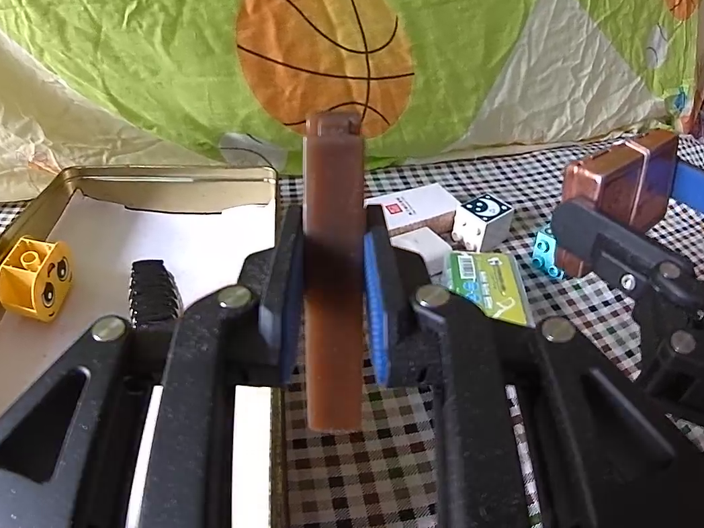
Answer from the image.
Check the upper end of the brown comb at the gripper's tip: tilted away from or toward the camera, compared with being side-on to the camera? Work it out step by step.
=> Ends: upper column 337, row 111; lower column 331, row 432
Axis, lower to upper (right, down, forward): (0.02, -0.96, -0.27)
Result: Toward
